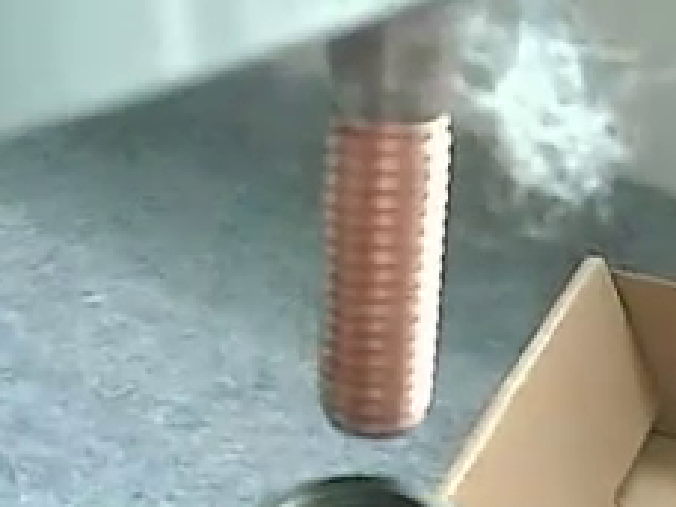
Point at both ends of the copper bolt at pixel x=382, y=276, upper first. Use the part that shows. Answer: x=391, y=112 and x=372, y=436
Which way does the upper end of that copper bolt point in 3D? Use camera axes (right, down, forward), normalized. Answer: (0.04, -0.93, -0.36)
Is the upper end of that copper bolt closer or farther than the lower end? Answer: closer
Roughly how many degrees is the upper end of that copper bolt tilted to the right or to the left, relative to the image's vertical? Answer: 3° right
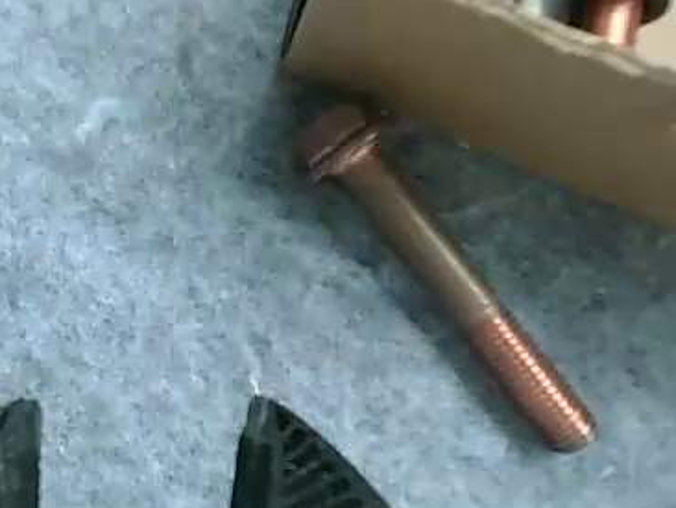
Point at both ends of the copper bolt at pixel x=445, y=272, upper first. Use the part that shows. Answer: x=320, y=116 and x=585, y=446
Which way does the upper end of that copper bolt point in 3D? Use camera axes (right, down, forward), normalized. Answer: (-0.60, -0.80, -0.05)
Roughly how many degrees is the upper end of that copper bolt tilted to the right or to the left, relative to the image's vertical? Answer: 39° left
